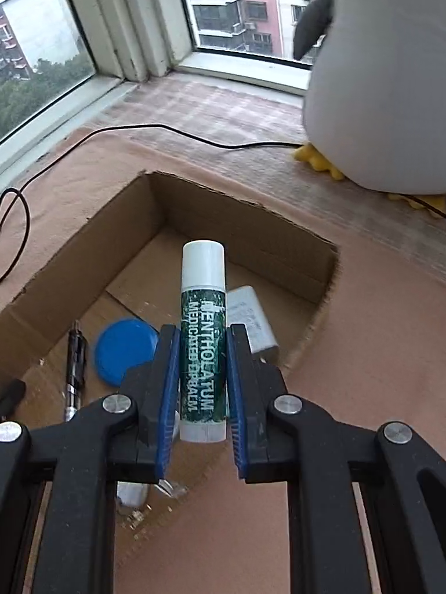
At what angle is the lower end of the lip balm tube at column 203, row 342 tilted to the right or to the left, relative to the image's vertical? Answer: 0 degrees
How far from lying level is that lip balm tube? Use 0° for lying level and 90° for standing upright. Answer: 13 degrees
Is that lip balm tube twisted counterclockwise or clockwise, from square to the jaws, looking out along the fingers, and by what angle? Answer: 1 degree CW
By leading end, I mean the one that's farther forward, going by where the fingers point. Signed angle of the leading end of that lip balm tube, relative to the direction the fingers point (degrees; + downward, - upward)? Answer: -50
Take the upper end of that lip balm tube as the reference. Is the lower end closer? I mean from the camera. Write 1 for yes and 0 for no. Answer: 1
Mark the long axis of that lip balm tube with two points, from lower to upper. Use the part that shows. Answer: column 202, row 443 and column 204, row 239
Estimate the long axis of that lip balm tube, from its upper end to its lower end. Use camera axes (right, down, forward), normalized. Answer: [0.01, 0.96, -0.28]
